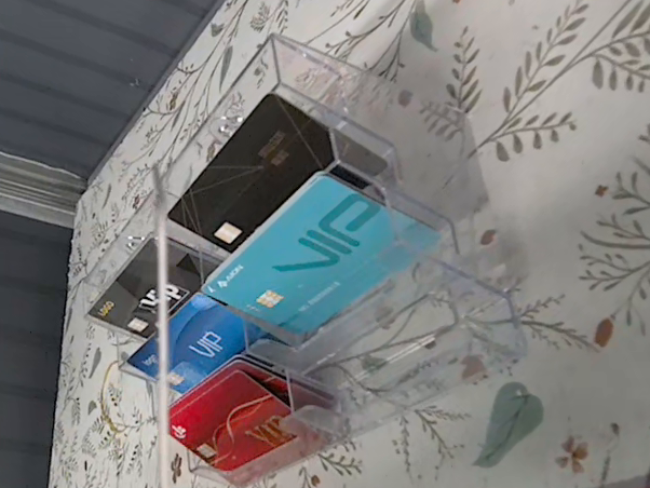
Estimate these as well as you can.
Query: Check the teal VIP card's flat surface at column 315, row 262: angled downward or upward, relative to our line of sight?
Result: Downward.
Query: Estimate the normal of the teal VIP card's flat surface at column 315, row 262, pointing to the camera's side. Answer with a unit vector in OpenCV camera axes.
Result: [-0.06, 0.79, -0.61]
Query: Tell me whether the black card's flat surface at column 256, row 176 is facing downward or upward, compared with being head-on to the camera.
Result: Downward.
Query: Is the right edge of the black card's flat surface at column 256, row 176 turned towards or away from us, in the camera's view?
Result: Towards us.
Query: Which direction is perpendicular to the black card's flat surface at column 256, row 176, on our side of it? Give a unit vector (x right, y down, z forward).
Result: [-0.12, 0.77, -0.63]
